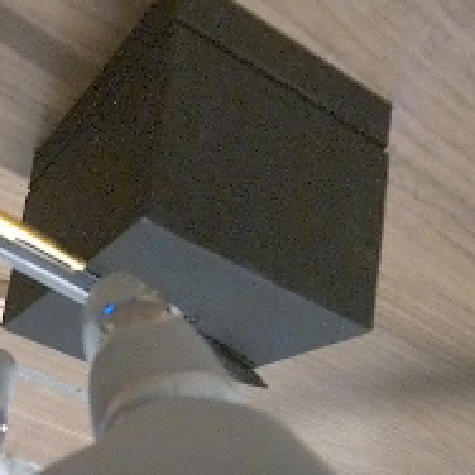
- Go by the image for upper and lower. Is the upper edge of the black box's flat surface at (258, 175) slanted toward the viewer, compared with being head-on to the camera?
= no
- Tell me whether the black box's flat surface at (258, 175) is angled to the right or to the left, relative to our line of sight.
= to the right
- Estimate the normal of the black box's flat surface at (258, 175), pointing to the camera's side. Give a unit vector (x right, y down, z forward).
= (0.69, -0.38, -0.62)
